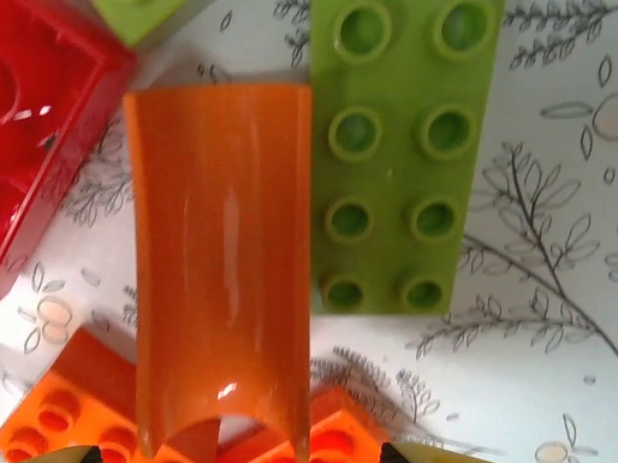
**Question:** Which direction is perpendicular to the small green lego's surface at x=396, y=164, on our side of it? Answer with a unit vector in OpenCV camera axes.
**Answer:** [0.07, 0.32, -0.94]

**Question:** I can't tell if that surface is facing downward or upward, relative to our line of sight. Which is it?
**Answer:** Downward.

